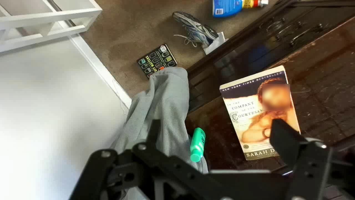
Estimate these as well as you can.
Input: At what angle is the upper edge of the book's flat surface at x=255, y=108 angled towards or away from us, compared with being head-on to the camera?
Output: 27° towards
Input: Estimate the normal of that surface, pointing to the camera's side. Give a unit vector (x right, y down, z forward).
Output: x=-0.26, y=0.42, z=-0.87
